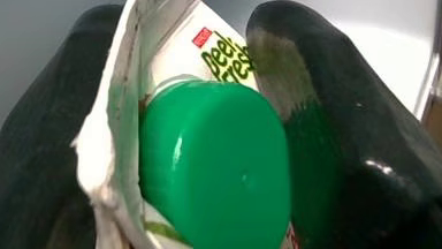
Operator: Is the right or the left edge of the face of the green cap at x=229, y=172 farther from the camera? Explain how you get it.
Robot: Normal (right, down, forward): x=0.54, y=0.02, z=-0.84
Result: Right.
